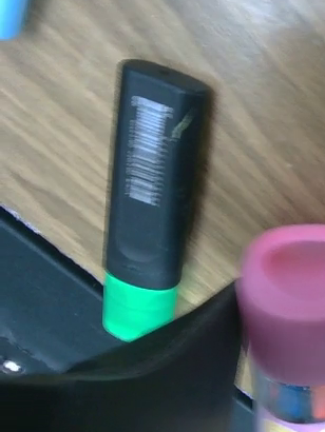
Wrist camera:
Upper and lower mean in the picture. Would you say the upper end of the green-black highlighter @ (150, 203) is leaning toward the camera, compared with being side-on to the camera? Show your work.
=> Ends: upper (164, 65); lower (136, 340)
Axis, lower to upper (right, down, forward): [0.10, -0.82, -0.57]
Result: Yes.
